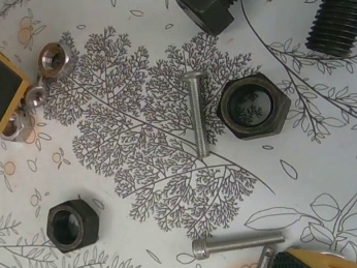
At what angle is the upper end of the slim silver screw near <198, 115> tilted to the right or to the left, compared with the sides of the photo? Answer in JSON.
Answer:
{"direction": "left", "degrees": 8}
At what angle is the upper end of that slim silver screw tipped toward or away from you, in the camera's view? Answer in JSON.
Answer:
{"direction": "away", "degrees": 4}
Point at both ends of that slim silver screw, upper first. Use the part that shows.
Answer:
<192, 71> and <204, 158>
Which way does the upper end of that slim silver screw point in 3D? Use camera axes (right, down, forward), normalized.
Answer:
(-0.13, -0.99, 0.03)
